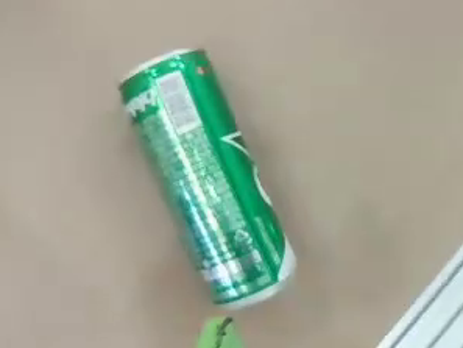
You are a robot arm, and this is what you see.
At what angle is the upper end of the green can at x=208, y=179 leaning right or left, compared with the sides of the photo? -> left by 25°
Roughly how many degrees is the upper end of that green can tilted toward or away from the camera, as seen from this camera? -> toward the camera by 2°
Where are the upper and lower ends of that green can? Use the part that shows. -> x=154, y=58 and x=266, y=298
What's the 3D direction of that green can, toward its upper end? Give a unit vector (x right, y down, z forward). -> x=-0.42, y=-0.91, z=-0.04
